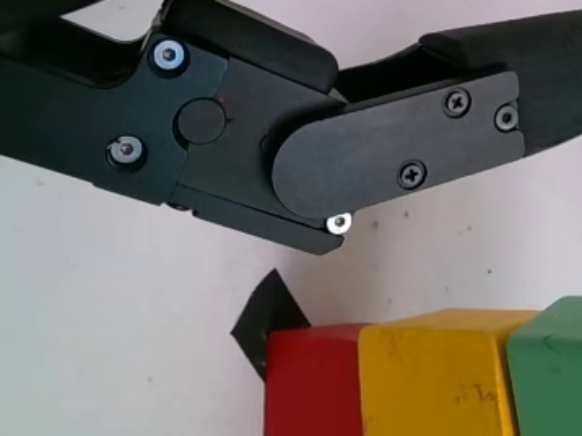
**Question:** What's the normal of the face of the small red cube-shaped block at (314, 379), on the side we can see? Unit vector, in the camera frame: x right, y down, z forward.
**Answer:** x=-0.72, y=0.03, z=-0.69

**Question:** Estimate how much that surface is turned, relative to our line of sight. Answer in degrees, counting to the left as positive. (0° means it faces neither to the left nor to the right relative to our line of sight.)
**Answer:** 45

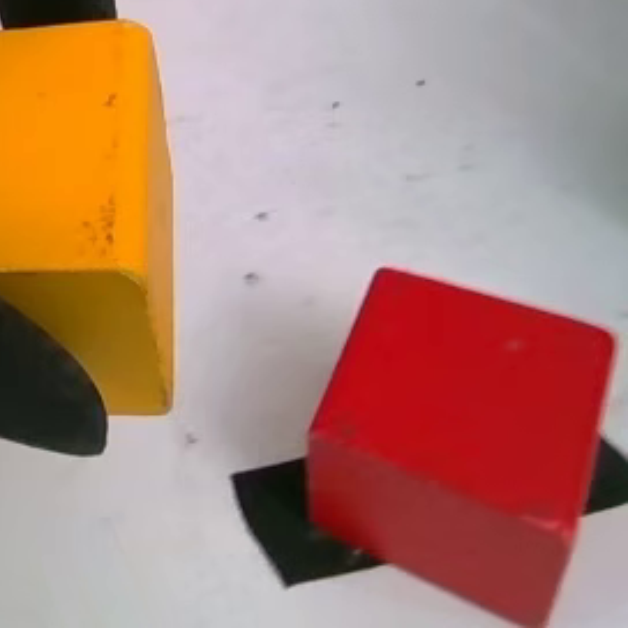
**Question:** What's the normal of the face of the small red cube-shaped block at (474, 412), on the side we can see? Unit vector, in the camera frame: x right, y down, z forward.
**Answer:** x=-0.06, y=-0.49, z=-0.87

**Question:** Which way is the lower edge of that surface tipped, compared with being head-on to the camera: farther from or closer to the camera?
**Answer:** closer

